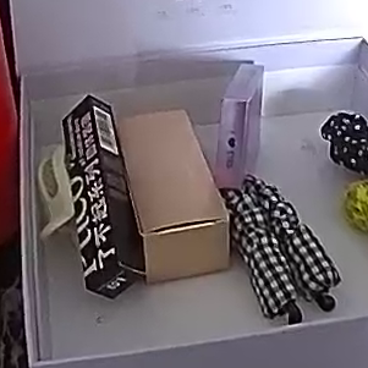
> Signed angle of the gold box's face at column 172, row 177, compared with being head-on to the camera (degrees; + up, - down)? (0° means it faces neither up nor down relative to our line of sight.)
50
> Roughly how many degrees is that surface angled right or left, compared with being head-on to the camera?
left by 4°
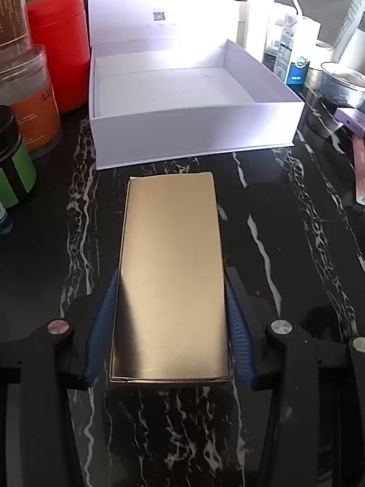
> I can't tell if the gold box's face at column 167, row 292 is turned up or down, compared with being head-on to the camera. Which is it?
up
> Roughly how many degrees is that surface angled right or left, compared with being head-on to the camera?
left by 5°
